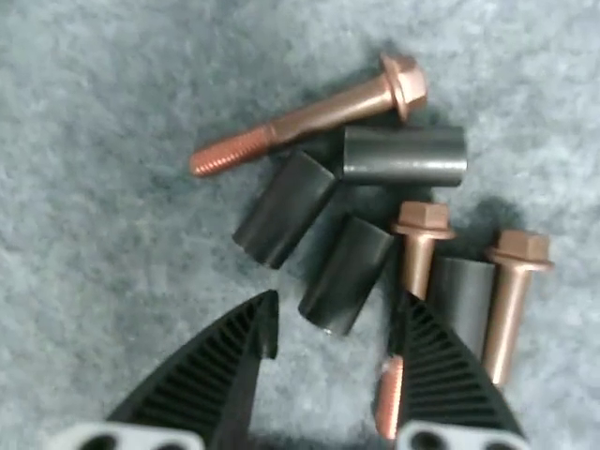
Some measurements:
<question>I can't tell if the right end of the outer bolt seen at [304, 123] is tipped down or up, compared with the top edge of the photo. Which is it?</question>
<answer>up</answer>
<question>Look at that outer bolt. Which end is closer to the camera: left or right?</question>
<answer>right</answer>
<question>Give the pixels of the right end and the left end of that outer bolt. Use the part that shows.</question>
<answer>[424, 76] and [188, 166]</answer>
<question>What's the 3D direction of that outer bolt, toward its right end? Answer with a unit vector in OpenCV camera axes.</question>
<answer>x=0.93, y=-0.31, z=-0.22</answer>
